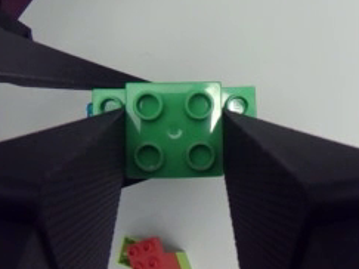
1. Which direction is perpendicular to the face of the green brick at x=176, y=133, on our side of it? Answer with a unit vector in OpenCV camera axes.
(0.00, 0.13, -0.99)
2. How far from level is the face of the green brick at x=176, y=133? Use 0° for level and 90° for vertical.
38 degrees.
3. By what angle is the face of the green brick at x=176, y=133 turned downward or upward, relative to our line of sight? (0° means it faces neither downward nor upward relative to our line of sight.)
Downward by 8 degrees.
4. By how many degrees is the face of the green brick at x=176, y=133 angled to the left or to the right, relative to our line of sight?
To the left by 1 degree.
